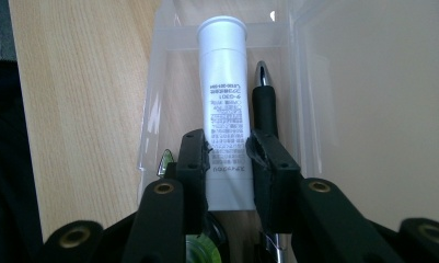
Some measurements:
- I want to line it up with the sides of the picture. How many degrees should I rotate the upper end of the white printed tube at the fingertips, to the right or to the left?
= Turn it right by 3 degrees
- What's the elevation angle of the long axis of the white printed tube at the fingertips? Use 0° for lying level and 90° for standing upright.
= 9 degrees
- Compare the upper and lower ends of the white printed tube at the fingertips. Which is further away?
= Upper
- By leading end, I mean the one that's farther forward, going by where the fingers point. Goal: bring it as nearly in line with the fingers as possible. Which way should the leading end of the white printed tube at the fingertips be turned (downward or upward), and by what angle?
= Turn it down by 66 degrees
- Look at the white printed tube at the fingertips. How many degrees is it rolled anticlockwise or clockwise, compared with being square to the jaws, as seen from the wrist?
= Anticlockwise by 3 degrees
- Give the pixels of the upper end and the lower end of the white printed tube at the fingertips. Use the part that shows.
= 220,16 and 230,210
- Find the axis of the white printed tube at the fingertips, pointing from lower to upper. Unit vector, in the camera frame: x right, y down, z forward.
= x=-0.04, y=-0.99, z=0.11
